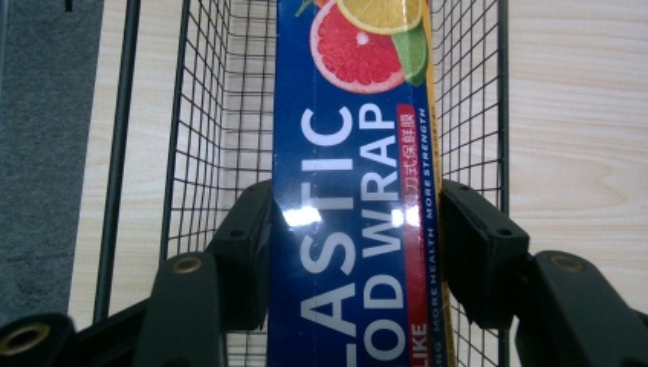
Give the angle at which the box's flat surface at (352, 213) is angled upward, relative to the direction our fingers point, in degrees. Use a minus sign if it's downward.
29
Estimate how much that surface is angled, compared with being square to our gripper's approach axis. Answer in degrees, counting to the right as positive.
-1
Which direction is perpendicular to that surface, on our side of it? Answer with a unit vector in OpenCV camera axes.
[-0.01, -0.20, -0.98]
